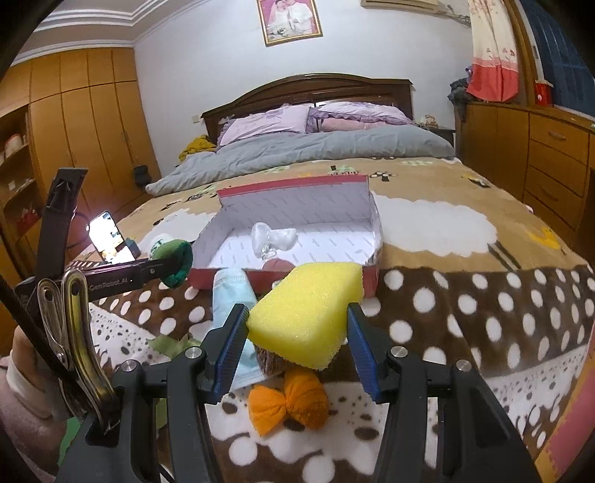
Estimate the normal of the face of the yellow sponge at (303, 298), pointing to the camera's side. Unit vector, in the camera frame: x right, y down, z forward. x=-0.20, y=-0.89, z=-0.41
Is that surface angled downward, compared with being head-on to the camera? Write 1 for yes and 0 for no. 0
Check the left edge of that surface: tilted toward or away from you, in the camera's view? Away
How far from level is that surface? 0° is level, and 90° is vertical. 6°
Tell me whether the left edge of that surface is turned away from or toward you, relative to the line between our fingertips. Away
